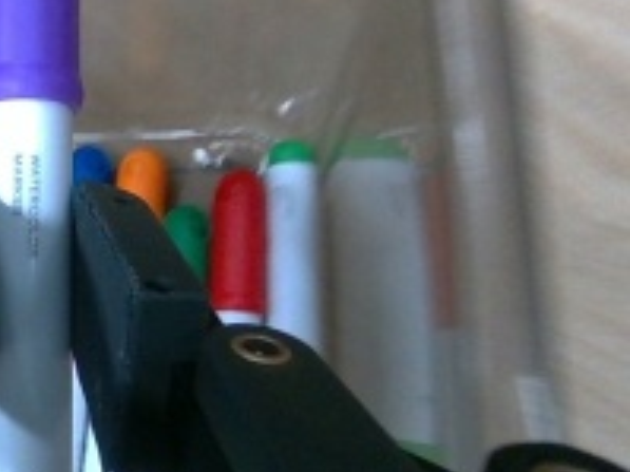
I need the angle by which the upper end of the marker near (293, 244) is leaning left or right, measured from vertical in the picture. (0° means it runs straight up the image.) Left by 2 degrees
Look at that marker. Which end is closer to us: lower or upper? Lower
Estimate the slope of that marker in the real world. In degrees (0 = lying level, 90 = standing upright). 0 degrees
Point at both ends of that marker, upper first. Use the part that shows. (290, 140) and (295, 348)
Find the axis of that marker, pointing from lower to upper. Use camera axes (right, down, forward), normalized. (-0.02, -0.97, 0.25)
